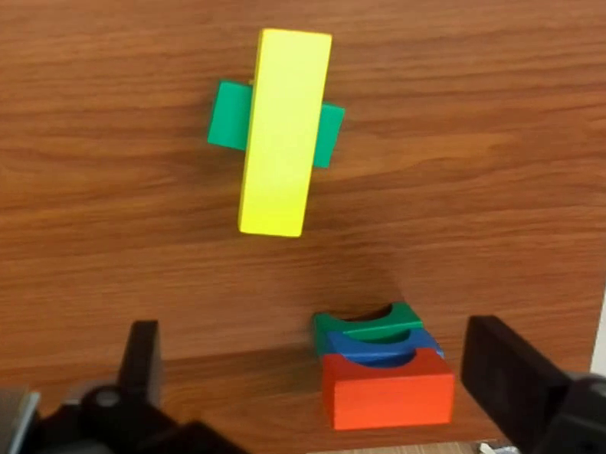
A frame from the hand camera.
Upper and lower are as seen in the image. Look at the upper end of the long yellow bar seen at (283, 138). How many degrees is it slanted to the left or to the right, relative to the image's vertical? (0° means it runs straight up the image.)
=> 8° right.
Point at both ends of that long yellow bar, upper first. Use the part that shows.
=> (298, 31) and (270, 235)
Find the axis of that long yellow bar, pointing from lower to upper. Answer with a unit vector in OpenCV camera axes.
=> (0.14, -0.95, -0.26)
